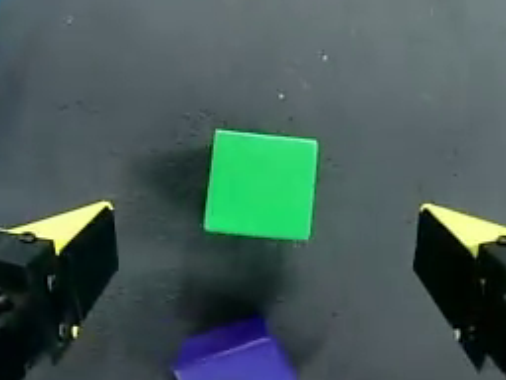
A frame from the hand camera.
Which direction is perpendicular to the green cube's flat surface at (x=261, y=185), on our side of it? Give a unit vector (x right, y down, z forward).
[0.03, -0.04, -1.00]
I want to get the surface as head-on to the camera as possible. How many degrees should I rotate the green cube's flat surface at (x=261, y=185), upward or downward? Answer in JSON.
{"turn": "down", "degrees": 3}
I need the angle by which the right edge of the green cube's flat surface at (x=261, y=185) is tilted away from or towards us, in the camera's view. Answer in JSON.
{"direction": "away", "degrees": 3}
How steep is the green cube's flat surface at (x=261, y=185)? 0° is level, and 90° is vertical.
1°
